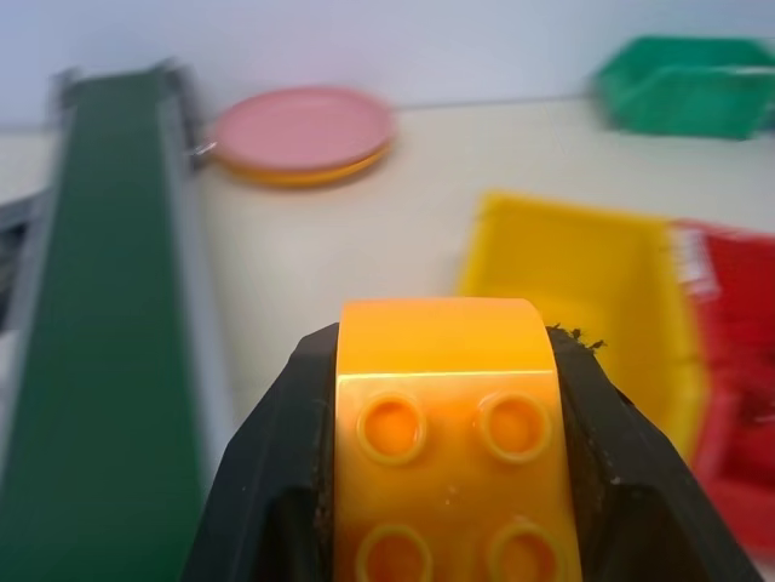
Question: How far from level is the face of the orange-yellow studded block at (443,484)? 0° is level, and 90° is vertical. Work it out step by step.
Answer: Normal (right, down, forward): [-0.03, -0.24, -0.97]
Up: [-0.04, -0.72, -0.69]
Result: 32 degrees.

